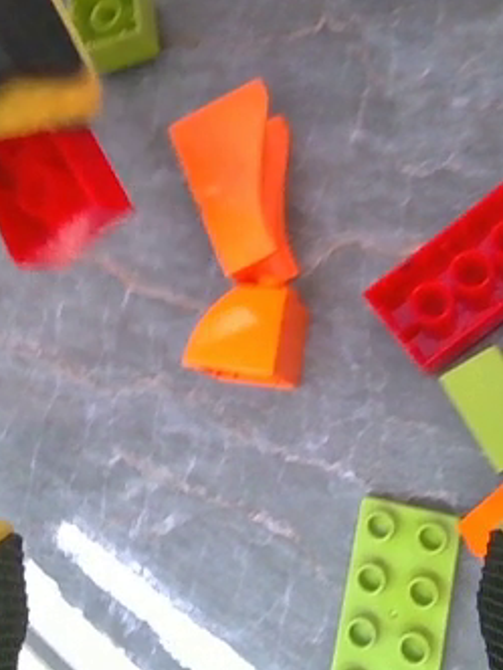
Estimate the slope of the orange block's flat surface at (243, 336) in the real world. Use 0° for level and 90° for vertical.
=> 0 deg
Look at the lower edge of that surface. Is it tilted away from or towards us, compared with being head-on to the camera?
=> towards us
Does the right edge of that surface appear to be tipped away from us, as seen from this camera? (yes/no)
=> no
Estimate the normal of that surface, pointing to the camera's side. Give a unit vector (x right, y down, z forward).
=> x=-0.32, y=-0.20, z=-0.93
